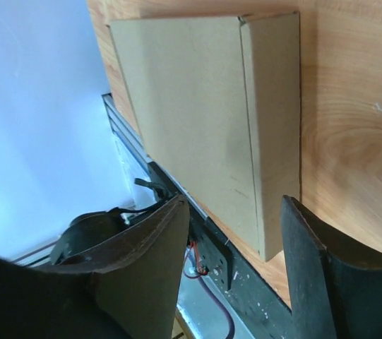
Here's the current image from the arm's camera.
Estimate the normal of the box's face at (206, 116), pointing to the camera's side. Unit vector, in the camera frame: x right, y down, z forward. x=-0.85, y=0.39, z=-0.36
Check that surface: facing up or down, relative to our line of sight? down
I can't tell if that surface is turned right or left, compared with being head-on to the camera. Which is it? left
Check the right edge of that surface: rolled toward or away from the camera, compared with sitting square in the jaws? toward
